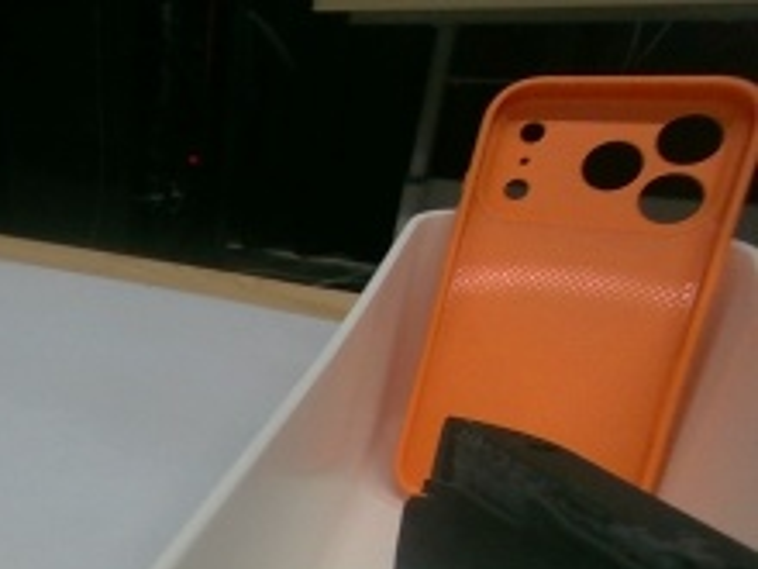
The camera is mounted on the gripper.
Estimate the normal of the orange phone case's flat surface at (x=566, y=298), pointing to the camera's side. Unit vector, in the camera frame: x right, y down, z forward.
(-0.03, -0.19, -0.98)
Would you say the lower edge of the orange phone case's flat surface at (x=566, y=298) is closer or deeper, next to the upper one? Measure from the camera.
Closer
